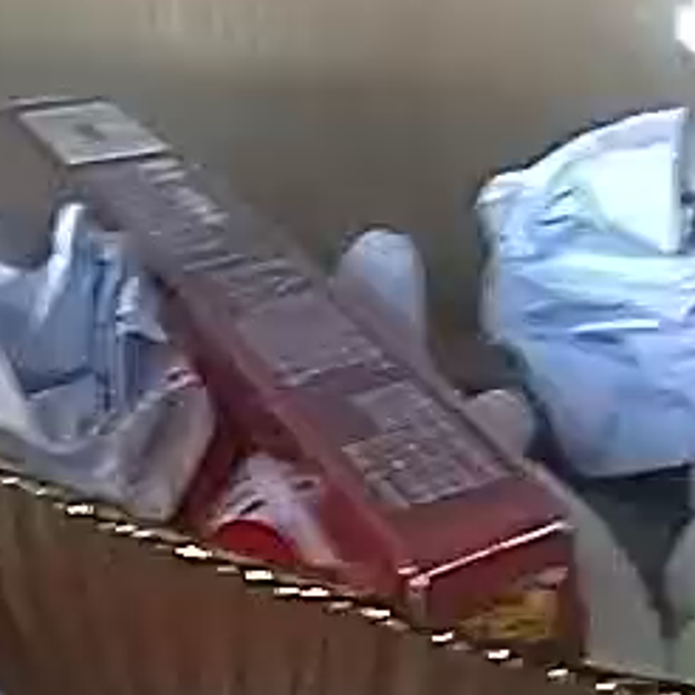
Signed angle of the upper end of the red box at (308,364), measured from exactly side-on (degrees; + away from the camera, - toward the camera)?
55
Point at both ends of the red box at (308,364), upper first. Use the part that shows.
(31,86) and (563,663)
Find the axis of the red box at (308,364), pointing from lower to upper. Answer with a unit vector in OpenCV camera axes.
x=-0.44, y=-0.45, z=0.78
